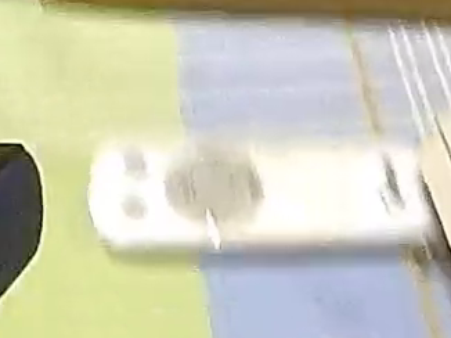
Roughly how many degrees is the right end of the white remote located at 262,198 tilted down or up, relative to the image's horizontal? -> Up by 1 degree
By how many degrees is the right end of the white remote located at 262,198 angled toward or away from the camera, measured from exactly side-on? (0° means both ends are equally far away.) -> Away from the camera by 4 degrees
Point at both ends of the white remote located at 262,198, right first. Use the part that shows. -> 436,194 and 89,197
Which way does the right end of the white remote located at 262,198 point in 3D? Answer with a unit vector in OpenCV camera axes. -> [1.00, -0.01, 0.03]
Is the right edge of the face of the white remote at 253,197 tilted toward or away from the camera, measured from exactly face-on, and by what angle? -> Away from the camera by 3 degrees
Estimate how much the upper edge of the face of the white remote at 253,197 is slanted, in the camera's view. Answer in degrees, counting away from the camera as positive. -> 32
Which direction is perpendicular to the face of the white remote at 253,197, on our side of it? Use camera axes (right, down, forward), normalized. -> [0.02, -0.55, -0.83]
